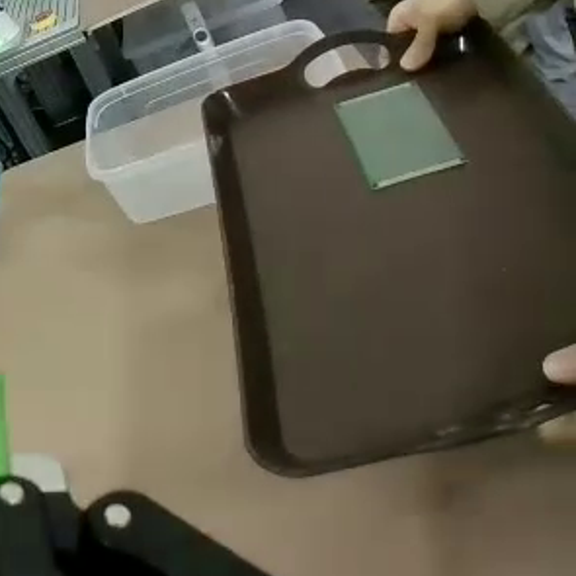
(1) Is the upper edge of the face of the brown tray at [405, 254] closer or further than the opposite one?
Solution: Further
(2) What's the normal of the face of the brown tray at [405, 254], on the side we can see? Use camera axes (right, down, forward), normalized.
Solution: x=-0.19, y=-0.66, z=-0.73
